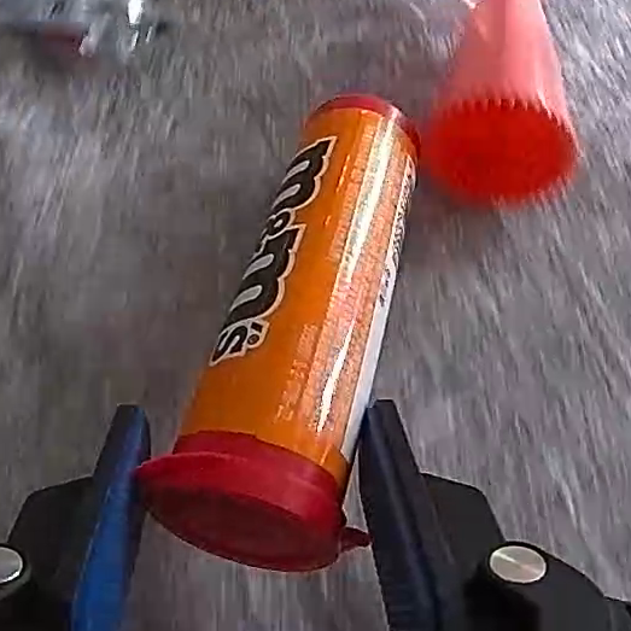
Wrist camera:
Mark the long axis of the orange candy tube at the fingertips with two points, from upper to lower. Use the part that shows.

<362, 94> and <234, 561>

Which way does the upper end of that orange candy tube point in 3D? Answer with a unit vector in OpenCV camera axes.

(0.19, -0.76, 0.62)

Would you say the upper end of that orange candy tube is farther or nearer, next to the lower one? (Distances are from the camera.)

Farther.

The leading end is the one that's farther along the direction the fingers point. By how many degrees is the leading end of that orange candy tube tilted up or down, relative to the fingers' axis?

30° up.

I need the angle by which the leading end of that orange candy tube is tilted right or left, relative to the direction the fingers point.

17° right.

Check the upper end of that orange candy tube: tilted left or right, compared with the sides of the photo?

Right.

